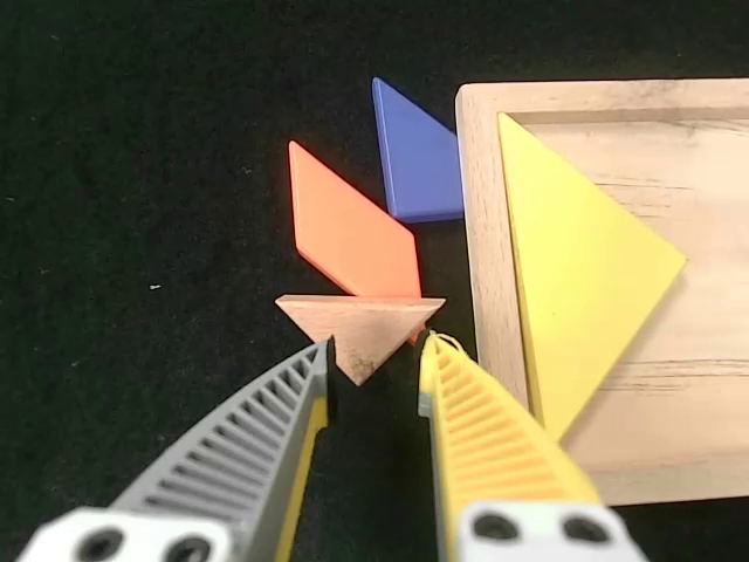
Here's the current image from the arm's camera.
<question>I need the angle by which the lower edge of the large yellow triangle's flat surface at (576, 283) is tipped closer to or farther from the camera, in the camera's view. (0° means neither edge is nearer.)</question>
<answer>Closer by 13 degrees</answer>
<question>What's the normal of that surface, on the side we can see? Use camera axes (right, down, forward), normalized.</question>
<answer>x=-0.02, y=-0.22, z=-0.98</answer>
